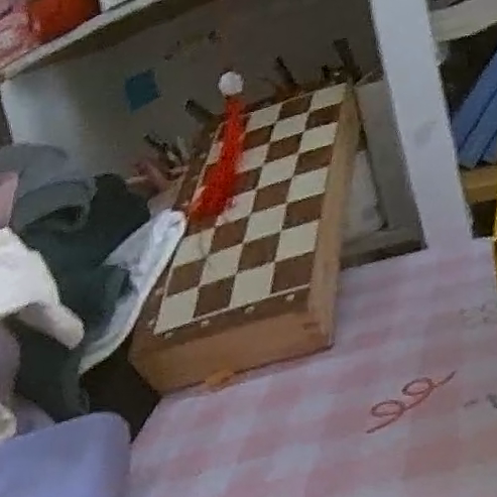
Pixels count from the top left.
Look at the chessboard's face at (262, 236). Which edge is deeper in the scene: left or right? The left edge
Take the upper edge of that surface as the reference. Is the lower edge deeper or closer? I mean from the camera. Closer
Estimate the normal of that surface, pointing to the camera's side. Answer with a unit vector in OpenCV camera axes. (-0.43, -0.68, -0.59)
